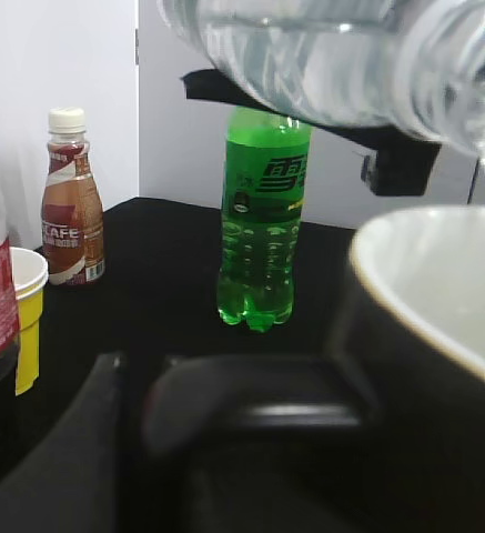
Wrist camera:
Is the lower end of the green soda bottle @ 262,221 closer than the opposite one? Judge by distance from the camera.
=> no
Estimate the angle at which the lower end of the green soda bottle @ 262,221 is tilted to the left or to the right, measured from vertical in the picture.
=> 3° left
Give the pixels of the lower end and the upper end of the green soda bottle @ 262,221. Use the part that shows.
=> 256,331 and 268,107
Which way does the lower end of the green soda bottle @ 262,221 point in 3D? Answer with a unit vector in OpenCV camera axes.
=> (-0.03, 0.84, 0.55)
